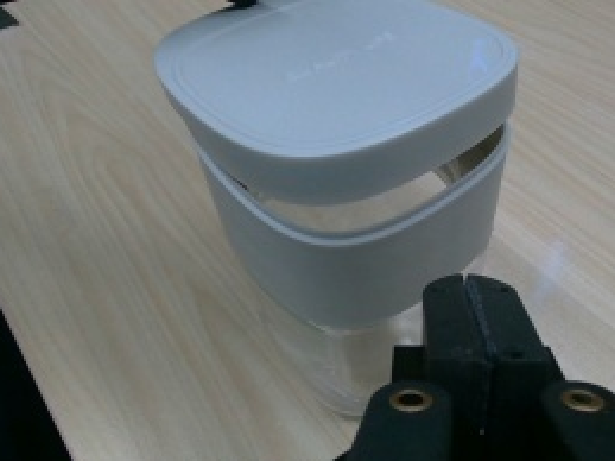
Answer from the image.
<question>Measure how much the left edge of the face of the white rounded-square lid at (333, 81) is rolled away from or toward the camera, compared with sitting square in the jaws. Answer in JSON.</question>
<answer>{"direction": "none", "degrees": 0}</answer>
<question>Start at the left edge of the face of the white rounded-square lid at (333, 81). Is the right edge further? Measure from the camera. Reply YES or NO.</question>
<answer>NO</answer>
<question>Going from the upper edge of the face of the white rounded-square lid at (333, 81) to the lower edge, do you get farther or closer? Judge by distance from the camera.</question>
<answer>closer</answer>
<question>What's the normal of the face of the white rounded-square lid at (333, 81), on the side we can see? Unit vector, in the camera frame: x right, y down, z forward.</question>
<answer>(-0.16, -0.68, -0.71)</answer>
